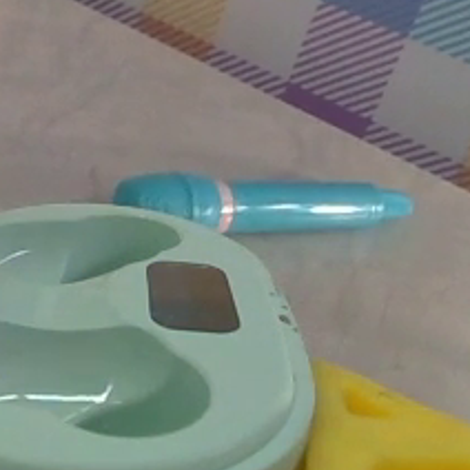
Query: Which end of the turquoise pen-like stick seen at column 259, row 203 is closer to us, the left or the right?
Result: Left
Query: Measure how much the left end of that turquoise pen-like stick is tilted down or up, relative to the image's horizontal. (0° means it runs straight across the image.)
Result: Up by 4 deg
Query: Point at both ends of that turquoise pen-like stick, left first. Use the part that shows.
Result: column 114, row 194 and column 413, row 213
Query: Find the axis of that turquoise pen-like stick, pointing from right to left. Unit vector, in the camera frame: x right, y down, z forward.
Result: (-0.78, -0.02, -0.63)
